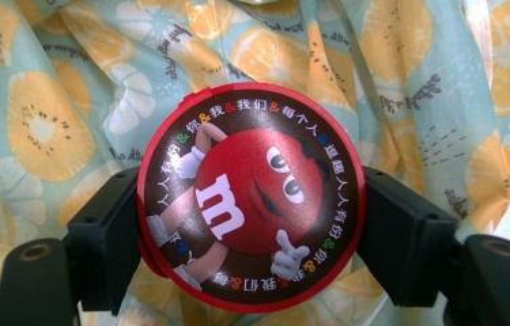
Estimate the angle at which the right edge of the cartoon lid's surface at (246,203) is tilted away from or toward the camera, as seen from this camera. away by 4 degrees
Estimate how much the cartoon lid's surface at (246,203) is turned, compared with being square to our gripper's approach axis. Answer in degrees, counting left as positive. 2
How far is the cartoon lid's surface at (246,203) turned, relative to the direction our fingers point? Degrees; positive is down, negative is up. -21
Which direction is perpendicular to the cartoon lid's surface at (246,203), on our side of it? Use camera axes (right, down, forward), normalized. x=0.09, y=-0.05, z=-0.99
